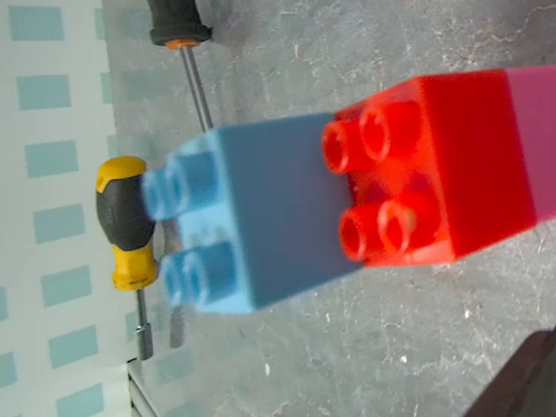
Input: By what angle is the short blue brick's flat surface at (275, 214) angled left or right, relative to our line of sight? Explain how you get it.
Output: Normal (right, down, forward): x=0.16, y=-0.08, z=-0.98
Result: Right by 9°.
